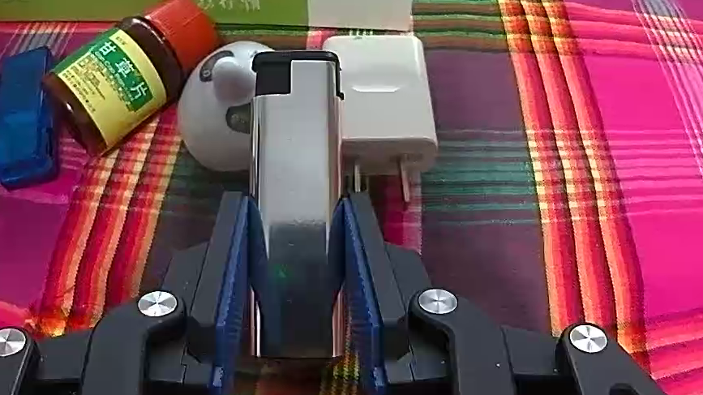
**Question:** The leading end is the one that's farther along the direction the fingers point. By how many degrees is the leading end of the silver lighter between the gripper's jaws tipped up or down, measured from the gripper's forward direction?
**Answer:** Up by 49 deg

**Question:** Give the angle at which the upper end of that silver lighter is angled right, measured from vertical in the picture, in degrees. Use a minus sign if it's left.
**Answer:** -1

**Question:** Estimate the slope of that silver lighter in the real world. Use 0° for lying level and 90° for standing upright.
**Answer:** 15 deg

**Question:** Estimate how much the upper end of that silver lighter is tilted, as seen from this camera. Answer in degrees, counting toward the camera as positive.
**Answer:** -13

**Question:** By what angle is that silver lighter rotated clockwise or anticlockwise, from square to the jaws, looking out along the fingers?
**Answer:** Anticlockwise by 1 deg

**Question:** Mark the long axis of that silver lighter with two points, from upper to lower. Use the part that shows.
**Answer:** [294, 51] and [299, 361]

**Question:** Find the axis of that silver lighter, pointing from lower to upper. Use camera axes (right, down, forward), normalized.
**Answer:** [-0.05, -0.97, 0.22]

